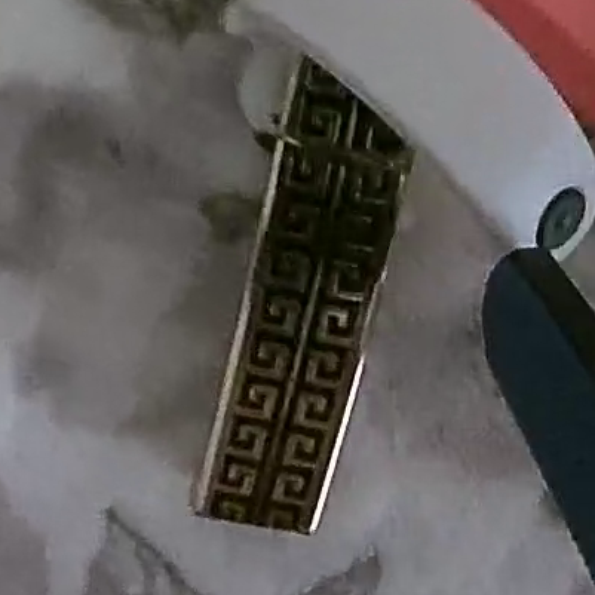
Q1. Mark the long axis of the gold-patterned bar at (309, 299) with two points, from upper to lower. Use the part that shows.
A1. (361, 68) and (248, 527)

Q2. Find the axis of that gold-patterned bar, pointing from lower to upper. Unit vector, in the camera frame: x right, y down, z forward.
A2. [0.22, -0.93, -0.29]

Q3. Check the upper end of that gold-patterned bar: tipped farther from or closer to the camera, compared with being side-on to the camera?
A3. Closer

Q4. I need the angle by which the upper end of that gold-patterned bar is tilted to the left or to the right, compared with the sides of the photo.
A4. 14° right

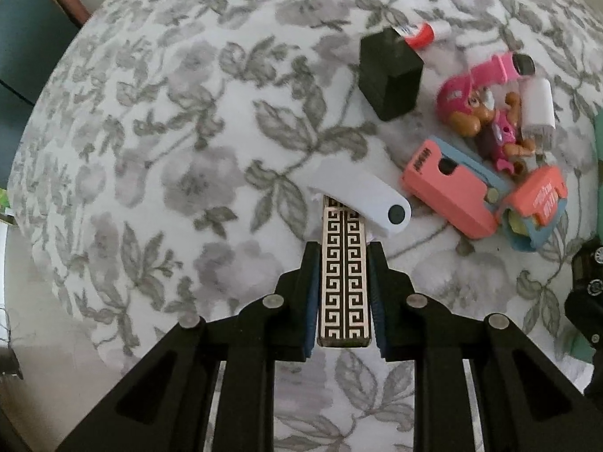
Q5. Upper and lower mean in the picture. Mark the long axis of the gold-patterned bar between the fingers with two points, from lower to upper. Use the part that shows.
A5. (342, 347) and (344, 195)

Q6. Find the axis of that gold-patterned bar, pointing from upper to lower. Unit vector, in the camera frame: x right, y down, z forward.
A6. [-0.12, 0.74, -0.66]

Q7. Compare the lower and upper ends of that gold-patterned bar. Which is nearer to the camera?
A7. Lower

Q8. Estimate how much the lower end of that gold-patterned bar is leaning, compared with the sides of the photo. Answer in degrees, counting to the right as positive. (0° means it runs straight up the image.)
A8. -1

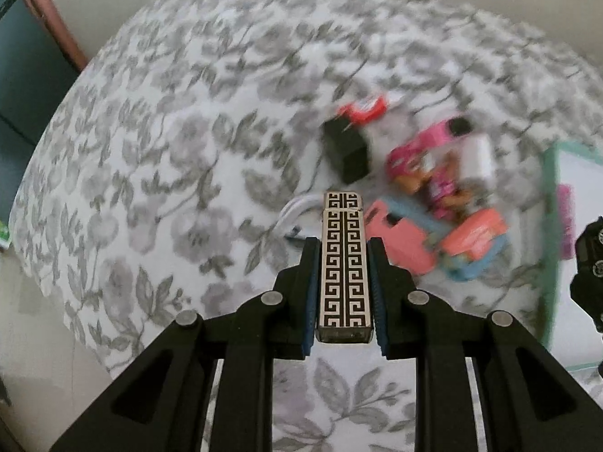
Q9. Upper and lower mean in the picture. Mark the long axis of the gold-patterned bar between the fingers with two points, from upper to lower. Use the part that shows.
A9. (341, 191) and (344, 343)

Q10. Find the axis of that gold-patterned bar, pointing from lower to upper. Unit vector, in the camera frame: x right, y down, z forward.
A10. [0.10, -0.67, 0.74]

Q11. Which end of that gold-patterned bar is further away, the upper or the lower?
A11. Upper

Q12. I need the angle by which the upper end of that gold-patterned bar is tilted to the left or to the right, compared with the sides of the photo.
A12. 1° left

